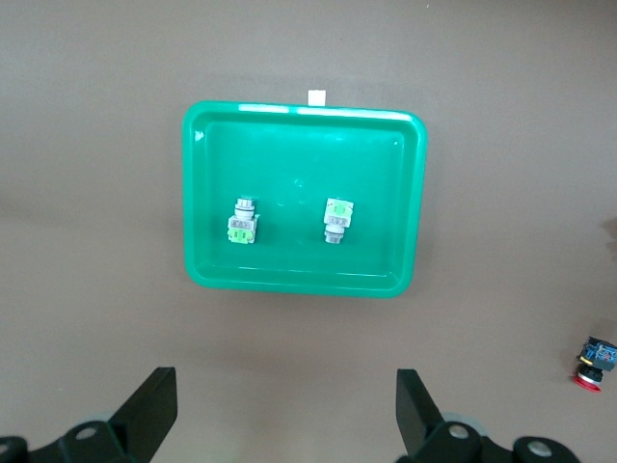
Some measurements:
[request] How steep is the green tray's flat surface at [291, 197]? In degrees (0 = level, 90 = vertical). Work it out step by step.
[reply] Normal (right, down, forward): [-0.03, 0.21, -0.98]
Up: [-0.03, 0.21, -0.98]
Result: 0 degrees
